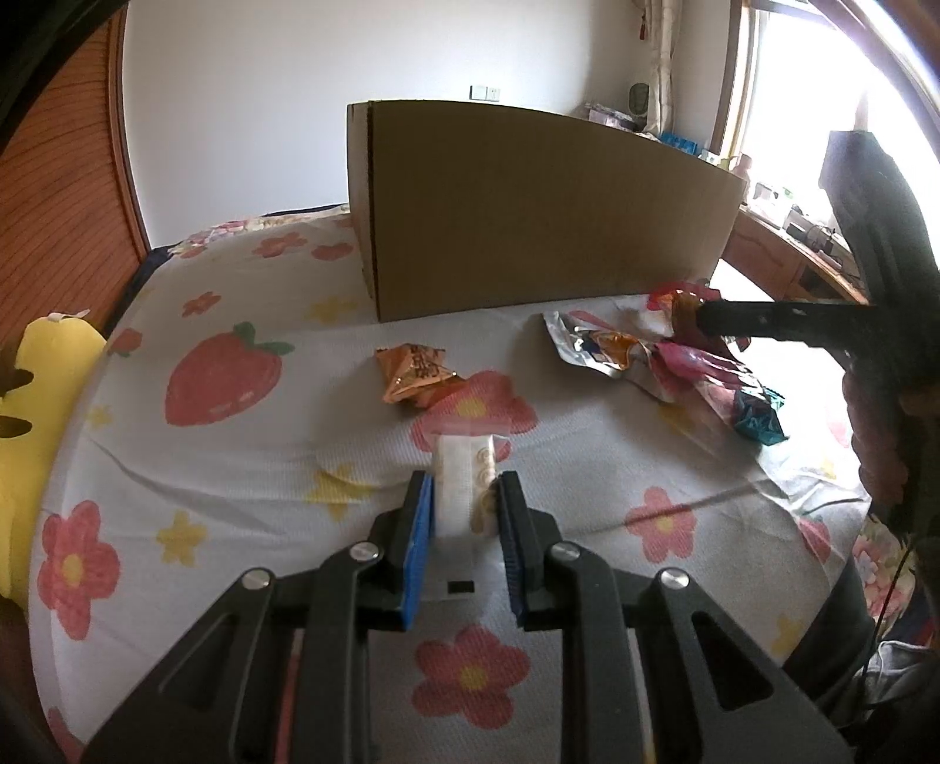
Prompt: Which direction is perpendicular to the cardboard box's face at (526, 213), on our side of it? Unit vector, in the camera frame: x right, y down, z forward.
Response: (0.34, 0.71, -0.62)

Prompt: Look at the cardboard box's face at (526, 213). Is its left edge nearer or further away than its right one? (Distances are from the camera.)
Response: Nearer

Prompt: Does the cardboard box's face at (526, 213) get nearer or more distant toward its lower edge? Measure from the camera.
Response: More distant

